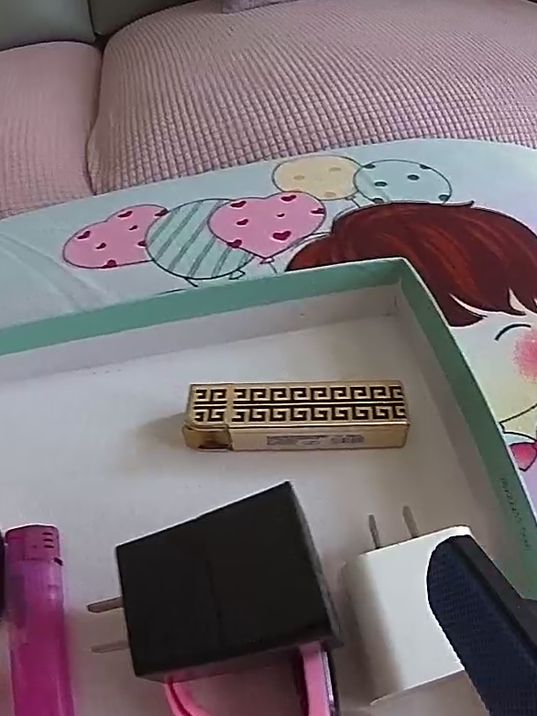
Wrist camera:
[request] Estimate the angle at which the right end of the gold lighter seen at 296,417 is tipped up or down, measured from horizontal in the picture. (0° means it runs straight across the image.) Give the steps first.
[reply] Ends: right 409,414; left 183,419
Result: up by 1°
